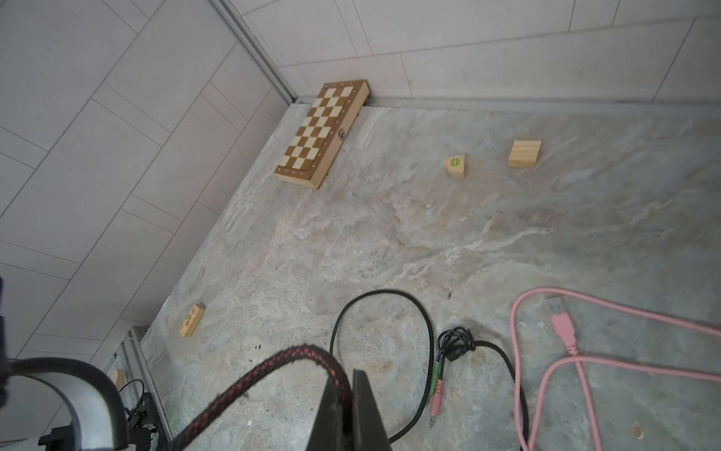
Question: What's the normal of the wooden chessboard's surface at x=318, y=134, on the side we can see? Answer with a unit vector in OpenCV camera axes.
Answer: [-0.43, -0.45, -0.79]

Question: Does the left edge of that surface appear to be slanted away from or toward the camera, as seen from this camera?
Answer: Away from the camera.

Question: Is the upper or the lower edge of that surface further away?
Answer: The upper edge.

